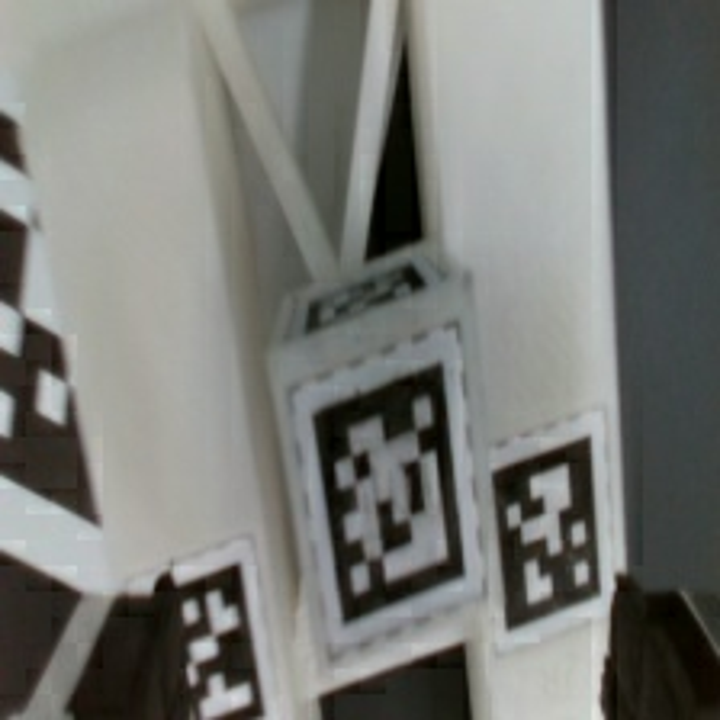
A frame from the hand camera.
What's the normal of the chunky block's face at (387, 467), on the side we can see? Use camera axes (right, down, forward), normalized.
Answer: (0.05, 0.26, -0.96)
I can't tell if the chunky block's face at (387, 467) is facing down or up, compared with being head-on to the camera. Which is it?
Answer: Down.
